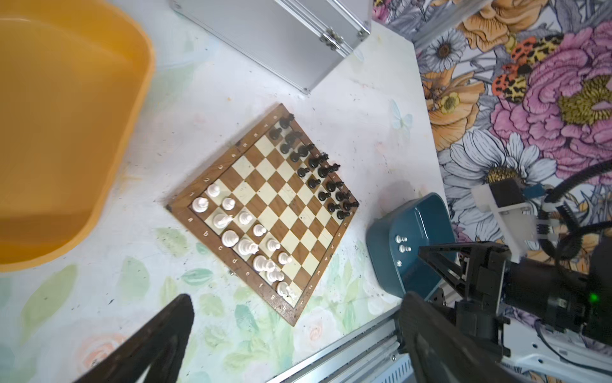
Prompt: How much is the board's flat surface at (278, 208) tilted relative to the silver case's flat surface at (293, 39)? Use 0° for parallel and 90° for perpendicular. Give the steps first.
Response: Normal (right, down, forward): x=0.56, y=-0.16, z=-0.81
Other normal: x=-0.17, y=0.94, z=-0.29
Result: 90°.

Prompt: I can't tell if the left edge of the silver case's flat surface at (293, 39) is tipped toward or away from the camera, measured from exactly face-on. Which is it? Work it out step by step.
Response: Normal (right, down, forward): x=-0.17, y=0.94, z=-0.29
Result: Away.

